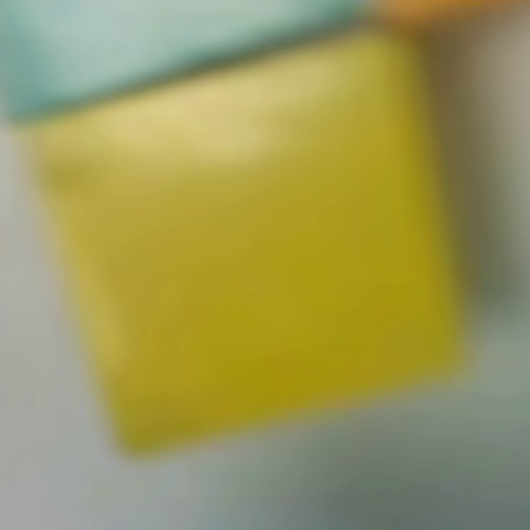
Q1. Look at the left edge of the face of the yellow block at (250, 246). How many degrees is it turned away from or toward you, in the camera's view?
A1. 9° away from me.

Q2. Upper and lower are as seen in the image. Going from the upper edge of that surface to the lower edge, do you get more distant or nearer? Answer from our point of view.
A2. More distant.

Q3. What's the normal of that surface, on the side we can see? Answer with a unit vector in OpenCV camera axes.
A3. (-0.14, 0.19, -0.97)

